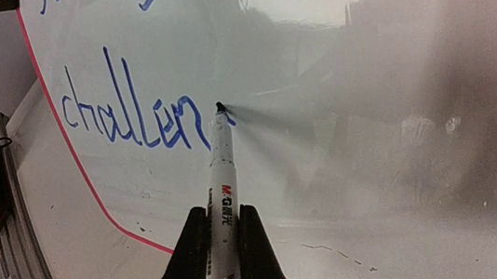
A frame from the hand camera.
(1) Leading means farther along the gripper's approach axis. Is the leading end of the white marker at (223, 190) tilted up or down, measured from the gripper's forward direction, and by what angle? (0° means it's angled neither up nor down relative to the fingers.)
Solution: 0 degrees
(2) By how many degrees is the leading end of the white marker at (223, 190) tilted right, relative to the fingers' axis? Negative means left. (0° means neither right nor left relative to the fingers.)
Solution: -1
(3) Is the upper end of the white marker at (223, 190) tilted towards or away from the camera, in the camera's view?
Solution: away
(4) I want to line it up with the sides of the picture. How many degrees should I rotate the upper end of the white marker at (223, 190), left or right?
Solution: turn it 1 degree right
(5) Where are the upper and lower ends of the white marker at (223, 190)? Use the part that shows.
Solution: (222, 102) and (224, 278)
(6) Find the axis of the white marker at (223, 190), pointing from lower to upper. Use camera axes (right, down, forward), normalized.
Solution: x=-0.08, y=-0.66, z=0.75
